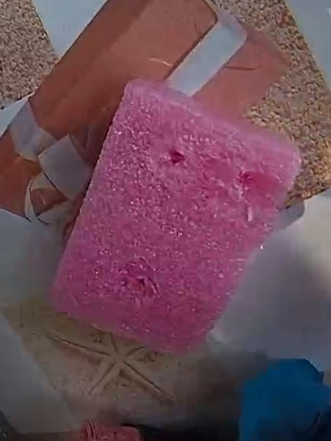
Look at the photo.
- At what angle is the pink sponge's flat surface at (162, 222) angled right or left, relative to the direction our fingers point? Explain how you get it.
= Normal (right, down, forward): [-0.09, 0.40, -0.91]
Fingers: [-0.04, -0.56, 0.83]
Result: left by 8°
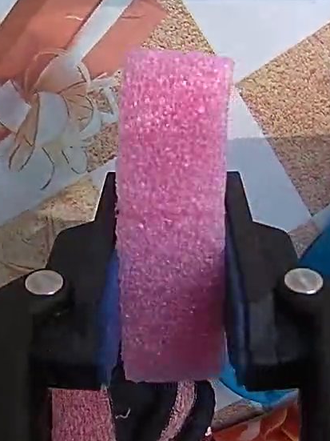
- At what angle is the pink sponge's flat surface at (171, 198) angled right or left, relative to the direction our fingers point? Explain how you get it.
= Normal (right, down, forward): [0.08, 0.26, -0.96]
Fingers: [0.00, -0.55, 0.83]
Result: right by 4°
